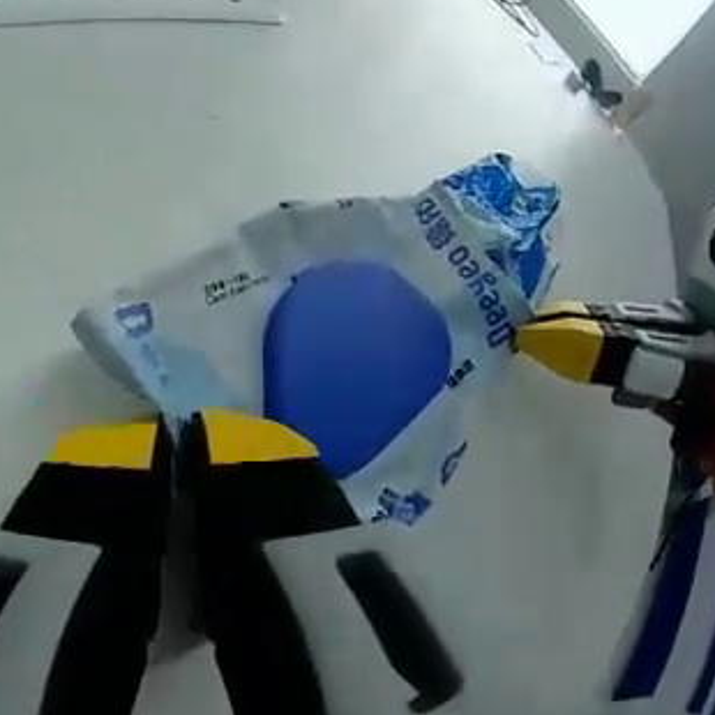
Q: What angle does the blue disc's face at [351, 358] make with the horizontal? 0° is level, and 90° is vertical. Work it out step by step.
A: Normal (right, down, forward): [0.69, -0.22, -0.68]
Up: [0.65, -0.30, -0.70]
Result: 5 degrees.
